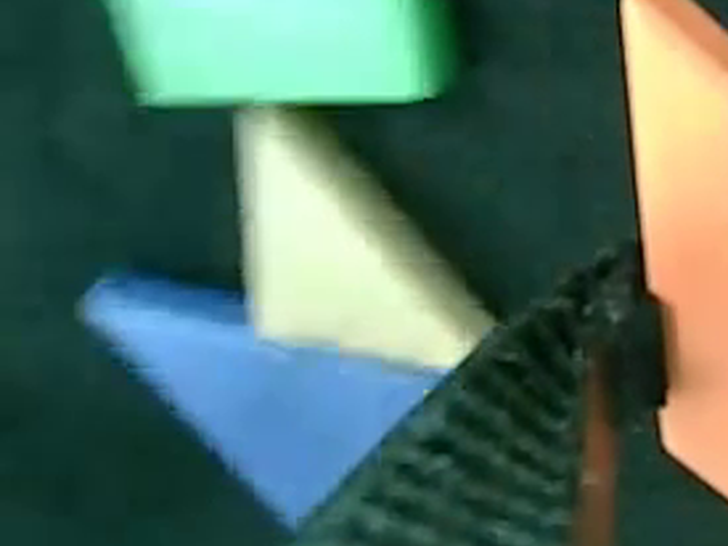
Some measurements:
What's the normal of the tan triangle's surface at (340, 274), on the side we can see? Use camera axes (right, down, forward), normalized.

(-0.42, 0.46, -0.78)

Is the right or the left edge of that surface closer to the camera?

The right edge.

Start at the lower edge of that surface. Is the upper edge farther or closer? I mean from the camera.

Closer.

